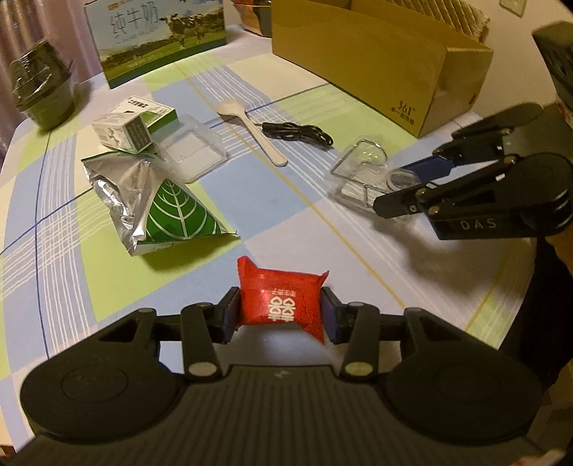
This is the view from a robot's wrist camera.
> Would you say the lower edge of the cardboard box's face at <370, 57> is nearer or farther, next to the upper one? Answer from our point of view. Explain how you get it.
Normal (right, down, forward): x=-0.81, y=0.52, z=-0.28
Result: Farther
